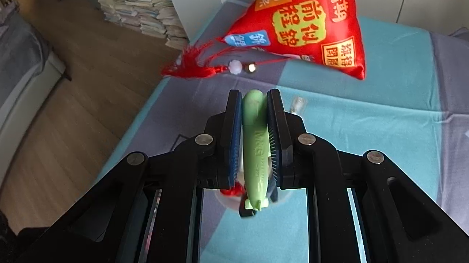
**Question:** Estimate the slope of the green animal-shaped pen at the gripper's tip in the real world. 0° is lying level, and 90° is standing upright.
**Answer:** 21°.

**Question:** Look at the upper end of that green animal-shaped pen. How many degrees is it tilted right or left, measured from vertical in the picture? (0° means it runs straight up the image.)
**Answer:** 0°.

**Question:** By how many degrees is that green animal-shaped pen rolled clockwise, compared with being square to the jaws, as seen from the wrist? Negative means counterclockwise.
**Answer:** 0

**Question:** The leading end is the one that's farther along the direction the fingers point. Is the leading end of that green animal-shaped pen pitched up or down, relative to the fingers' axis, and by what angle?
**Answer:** Up by 51°.

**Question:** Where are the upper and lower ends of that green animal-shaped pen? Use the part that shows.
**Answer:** column 255, row 89 and column 256, row 210

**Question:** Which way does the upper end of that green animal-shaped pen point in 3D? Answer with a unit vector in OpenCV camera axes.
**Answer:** [0.01, -1.00, 0.00]

